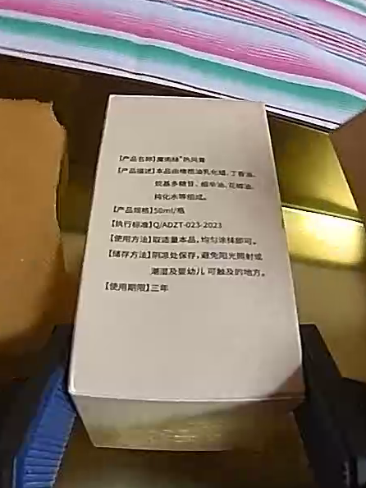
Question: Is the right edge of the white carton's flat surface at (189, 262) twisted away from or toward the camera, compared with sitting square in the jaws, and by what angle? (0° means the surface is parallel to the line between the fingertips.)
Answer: 0 deg

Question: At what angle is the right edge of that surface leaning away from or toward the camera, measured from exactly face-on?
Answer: 1 deg away

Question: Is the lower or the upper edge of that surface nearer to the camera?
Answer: Lower

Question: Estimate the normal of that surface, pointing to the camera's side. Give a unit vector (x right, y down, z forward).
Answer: [0.01, -0.56, -0.83]

